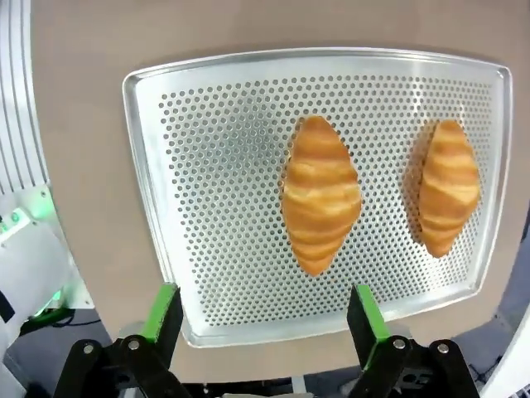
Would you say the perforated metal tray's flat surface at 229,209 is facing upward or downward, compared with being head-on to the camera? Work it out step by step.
Normal (right, down, forward): [0.06, 0.34, -0.94]
Result: down

